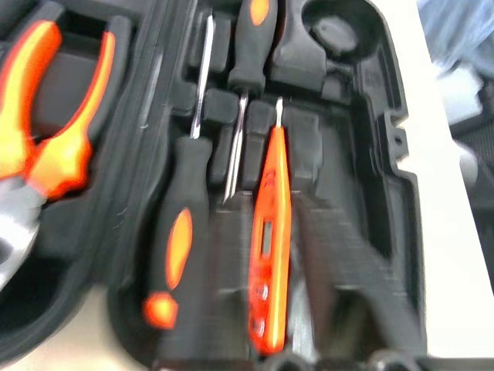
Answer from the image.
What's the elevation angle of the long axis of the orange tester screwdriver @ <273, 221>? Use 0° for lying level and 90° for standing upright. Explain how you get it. Ends: upper <278, 98>; lower <267, 354>
Axis, lower to upper (right, down, forward): (0.08, -0.91, 0.42)
Up: (0.26, -0.36, -0.89)
Result: 1 degree
